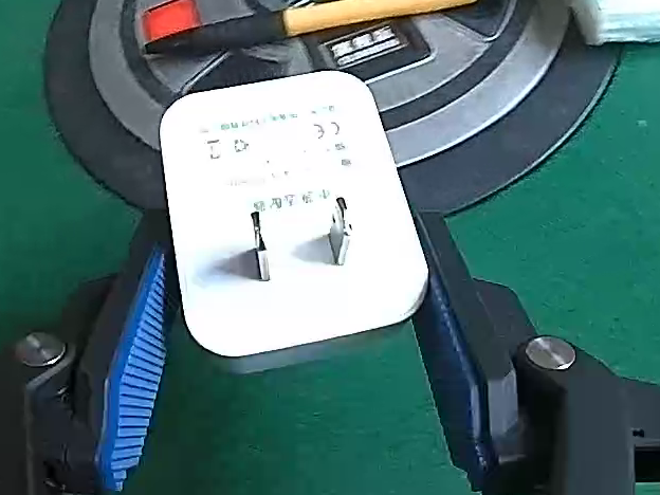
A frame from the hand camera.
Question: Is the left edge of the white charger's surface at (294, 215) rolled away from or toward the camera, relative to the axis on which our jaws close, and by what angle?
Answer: away by 1°

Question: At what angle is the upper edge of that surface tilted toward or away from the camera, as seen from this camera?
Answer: away by 25°

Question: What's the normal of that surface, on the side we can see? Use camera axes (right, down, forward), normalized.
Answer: x=0.04, y=-0.38, z=-0.93

